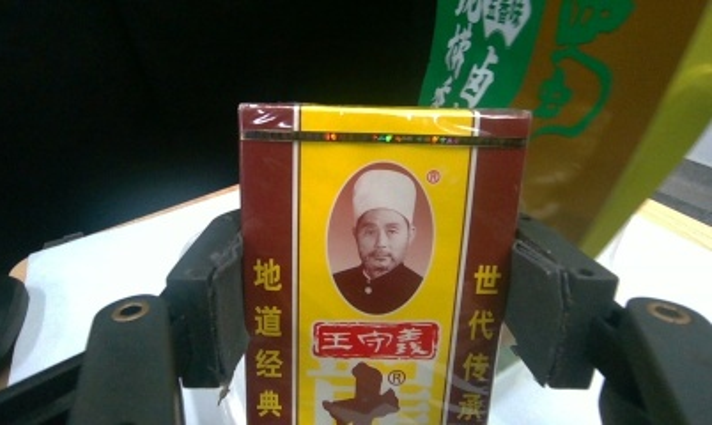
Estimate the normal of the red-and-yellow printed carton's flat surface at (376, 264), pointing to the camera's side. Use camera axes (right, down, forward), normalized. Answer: [0.06, 0.21, -0.98]
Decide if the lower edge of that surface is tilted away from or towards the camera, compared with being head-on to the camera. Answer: Away from the camera.
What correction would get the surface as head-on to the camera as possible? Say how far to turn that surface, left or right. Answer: Turn it left by 6°.
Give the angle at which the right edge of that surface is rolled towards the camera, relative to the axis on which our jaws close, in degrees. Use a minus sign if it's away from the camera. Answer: 0
